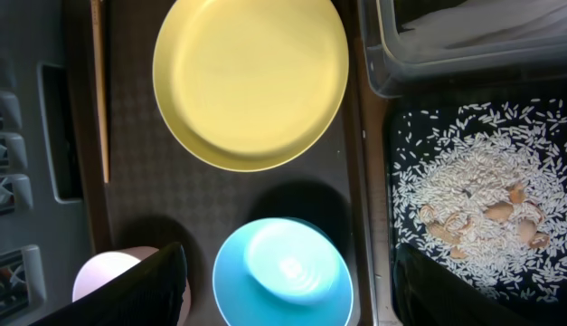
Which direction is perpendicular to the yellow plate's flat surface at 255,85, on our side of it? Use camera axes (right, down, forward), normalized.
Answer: x=-0.24, y=0.09, z=-0.97
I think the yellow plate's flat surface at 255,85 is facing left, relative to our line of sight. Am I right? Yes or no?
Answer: Yes.
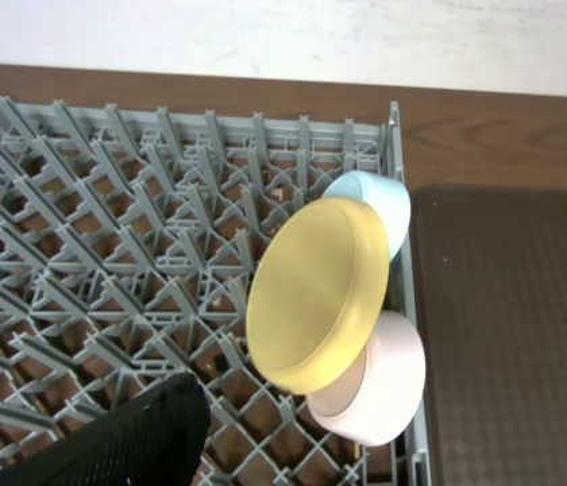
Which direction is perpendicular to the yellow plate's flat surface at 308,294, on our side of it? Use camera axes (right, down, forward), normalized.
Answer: x=-0.80, y=-0.34, z=-0.50
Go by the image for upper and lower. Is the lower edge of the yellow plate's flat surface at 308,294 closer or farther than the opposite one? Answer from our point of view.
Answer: Closer.
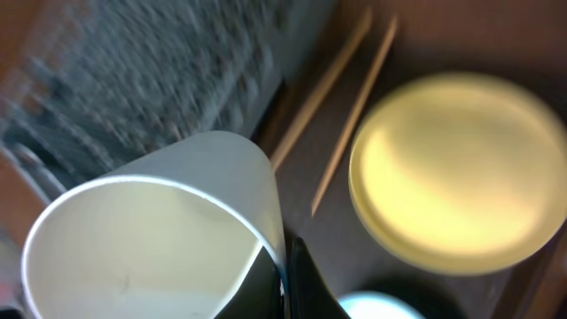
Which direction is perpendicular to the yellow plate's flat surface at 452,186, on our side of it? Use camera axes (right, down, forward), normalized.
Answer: x=-0.43, y=-0.23, z=-0.87
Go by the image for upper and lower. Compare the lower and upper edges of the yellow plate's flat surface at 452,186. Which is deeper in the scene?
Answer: The upper edge.
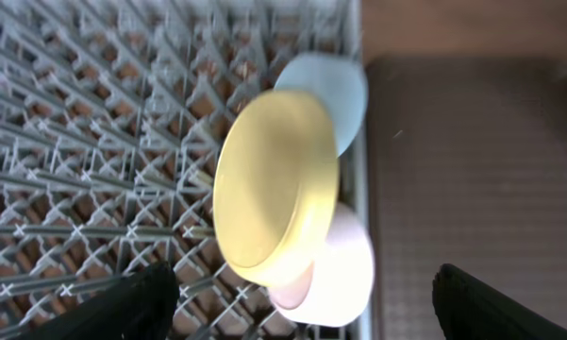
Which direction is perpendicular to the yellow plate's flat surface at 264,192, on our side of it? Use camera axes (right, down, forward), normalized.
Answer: x=-0.78, y=-0.14, z=-0.60
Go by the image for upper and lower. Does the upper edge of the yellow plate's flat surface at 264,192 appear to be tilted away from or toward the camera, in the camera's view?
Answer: Away from the camera.
